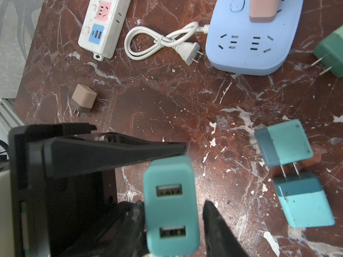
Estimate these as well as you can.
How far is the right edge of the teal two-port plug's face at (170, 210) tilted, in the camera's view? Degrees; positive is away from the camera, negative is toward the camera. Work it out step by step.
Normal (right, down, forward): [-0.03, -0.01, -1.00]
Result: -2
